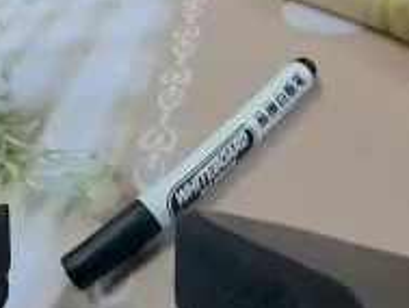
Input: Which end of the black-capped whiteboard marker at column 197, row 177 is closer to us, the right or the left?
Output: Left.
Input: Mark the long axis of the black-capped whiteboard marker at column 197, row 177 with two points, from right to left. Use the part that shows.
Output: column 312, row 61 and column 69, row 279
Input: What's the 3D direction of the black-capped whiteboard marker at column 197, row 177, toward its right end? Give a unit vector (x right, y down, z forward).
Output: (0.69, -0.62, 0.36)
